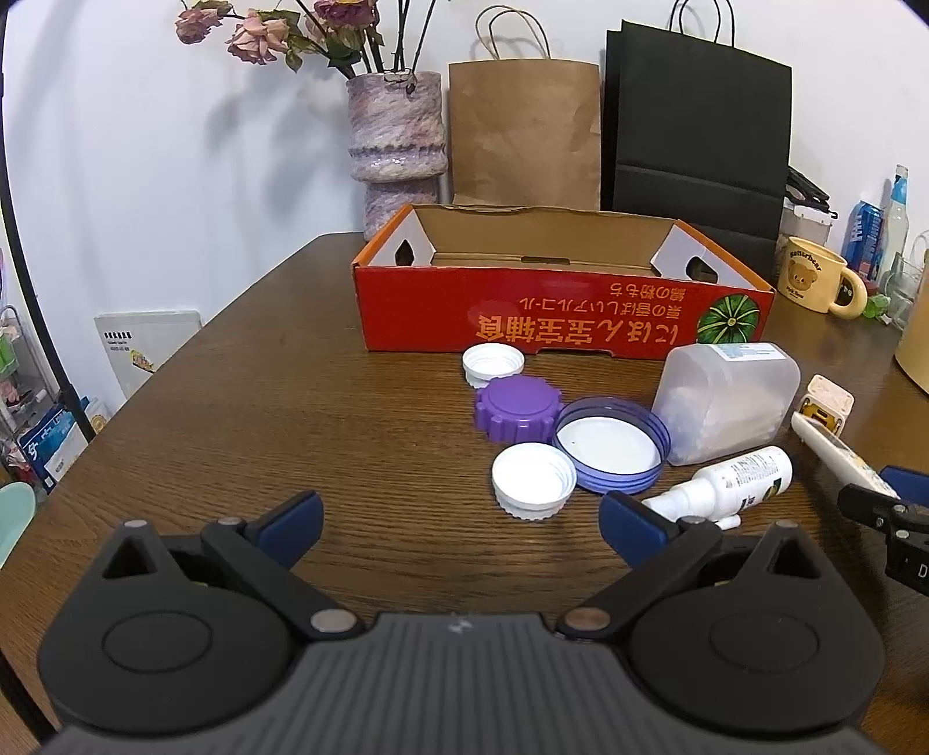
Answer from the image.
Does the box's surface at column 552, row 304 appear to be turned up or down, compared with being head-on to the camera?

down

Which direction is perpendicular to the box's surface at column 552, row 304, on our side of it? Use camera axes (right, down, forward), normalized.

[-0.06, 0.60, -0.80]

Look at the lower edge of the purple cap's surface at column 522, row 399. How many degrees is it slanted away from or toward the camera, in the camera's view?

toward the camera by 52 degrees

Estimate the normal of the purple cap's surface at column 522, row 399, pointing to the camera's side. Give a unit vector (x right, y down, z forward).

[-0.01, -0.82, -0.57]

